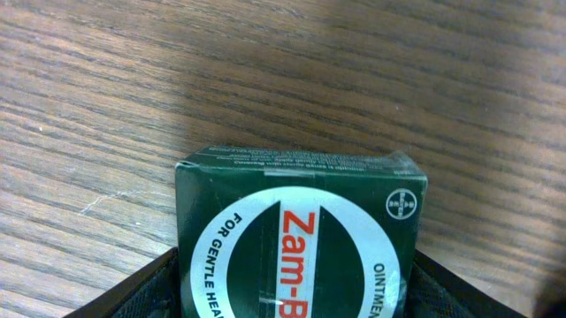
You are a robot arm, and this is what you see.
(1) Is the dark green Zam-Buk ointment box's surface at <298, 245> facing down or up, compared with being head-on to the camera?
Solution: Down
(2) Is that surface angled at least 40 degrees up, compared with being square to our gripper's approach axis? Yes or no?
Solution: No
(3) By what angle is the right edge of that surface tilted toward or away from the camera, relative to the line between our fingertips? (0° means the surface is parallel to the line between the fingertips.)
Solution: Toward by 1 degree
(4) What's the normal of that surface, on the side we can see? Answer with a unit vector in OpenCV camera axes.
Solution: [-0.02, 0.18, -0.98]
